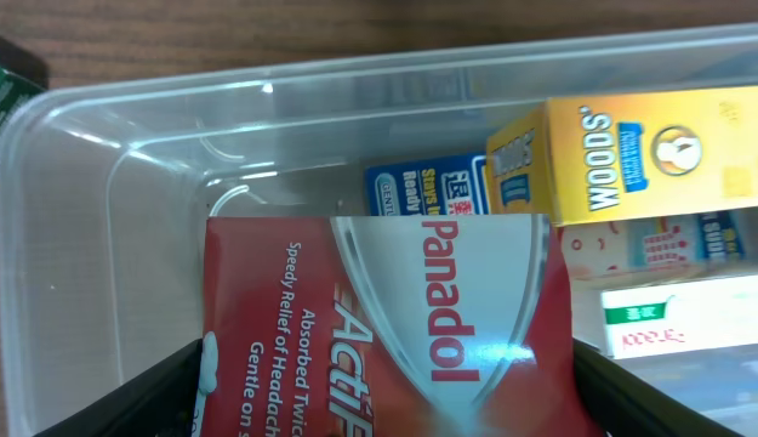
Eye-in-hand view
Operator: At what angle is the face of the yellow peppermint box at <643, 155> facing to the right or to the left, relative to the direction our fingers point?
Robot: Right by 2 degrees.
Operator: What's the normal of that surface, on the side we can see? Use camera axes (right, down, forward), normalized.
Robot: [0.05, -0.01, -1.00]
